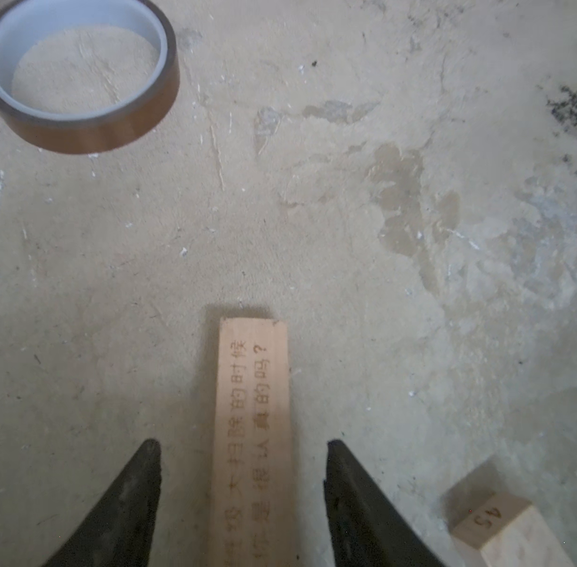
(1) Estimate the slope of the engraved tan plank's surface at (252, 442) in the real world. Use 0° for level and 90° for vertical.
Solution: 1 deg
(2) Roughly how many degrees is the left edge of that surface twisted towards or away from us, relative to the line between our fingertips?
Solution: towards us by 3 deg
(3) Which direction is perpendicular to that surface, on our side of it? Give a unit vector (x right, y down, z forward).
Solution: [0.19, -0.32, -0.93]
